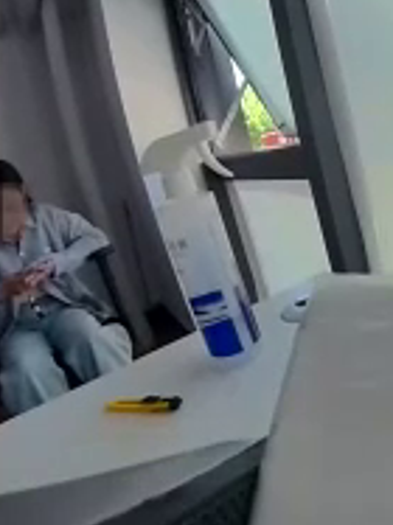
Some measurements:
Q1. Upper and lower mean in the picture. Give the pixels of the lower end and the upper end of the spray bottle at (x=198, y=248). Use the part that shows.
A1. (x=240, y=359) and (x=161, y=132)

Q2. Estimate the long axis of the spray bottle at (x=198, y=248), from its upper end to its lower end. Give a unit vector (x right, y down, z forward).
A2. (0.33, 0.93, 0.13)

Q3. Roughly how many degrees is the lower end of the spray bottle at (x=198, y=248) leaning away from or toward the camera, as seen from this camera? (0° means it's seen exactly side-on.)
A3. 6° away

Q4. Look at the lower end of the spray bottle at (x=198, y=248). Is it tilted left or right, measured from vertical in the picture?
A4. Right

